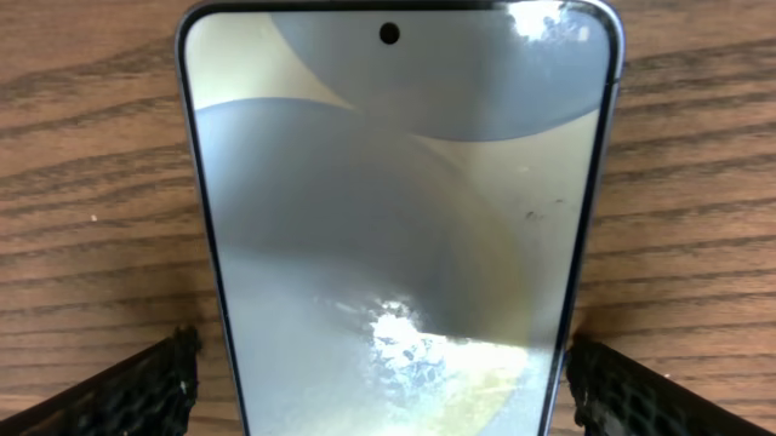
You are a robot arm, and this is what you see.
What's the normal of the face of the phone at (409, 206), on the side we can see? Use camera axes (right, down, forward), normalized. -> x=-0.04, y=0.34, z=-0.94
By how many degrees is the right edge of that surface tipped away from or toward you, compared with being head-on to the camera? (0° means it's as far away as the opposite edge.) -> 0°
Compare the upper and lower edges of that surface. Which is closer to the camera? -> The upper edge
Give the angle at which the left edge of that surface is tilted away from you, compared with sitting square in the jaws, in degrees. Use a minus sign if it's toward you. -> 2
